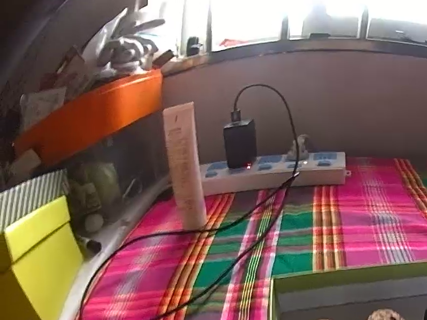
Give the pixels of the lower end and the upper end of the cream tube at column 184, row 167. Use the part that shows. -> column 196, row 229 and column 178, row 105
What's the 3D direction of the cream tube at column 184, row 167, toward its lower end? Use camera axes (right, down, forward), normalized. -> x=0.18, y=0.97, z=0.18
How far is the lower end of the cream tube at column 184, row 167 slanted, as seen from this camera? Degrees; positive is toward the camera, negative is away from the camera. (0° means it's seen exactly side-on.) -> -11
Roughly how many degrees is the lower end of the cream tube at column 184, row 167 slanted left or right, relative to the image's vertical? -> Right by 8 degrees
